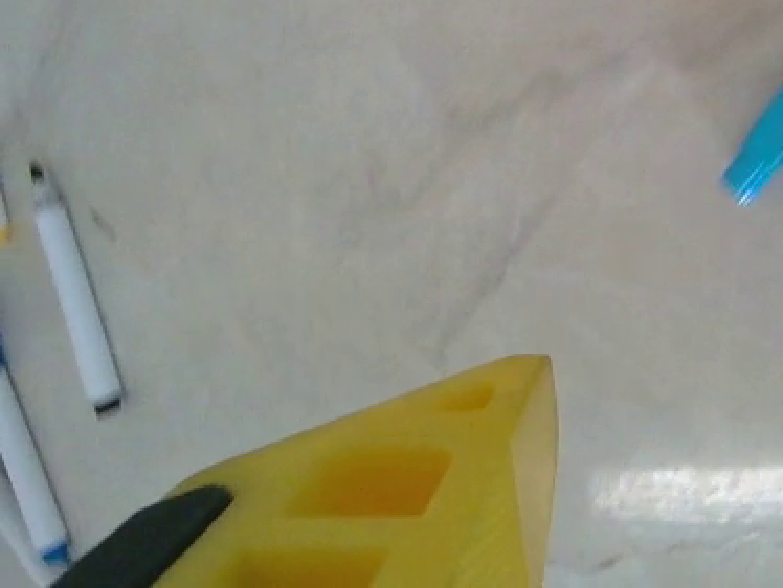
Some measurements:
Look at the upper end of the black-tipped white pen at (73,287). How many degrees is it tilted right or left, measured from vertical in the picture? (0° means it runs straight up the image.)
17° left.
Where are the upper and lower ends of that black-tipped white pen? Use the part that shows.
(36,163) and (111,413)
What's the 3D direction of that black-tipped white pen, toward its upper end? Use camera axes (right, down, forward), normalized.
[-0.31, -0.94, -0.14]
